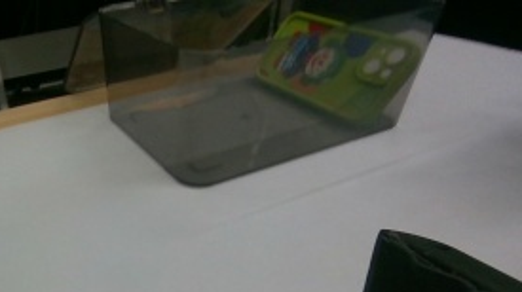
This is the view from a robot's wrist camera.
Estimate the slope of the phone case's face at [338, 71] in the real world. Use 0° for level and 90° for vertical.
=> 89°
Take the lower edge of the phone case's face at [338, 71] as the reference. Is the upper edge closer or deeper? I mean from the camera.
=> closer
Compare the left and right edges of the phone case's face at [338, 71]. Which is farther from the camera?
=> the right edge
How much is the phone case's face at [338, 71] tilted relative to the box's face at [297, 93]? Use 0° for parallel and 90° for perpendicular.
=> 1°
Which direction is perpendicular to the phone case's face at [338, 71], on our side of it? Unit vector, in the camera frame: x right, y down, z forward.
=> [0.65, 0.40, -0.64]
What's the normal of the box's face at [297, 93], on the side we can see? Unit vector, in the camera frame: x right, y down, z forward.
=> [0.64, 0.41, -0.65]
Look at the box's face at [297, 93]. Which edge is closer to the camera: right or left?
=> the left edge
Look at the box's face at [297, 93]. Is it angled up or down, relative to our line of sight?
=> down
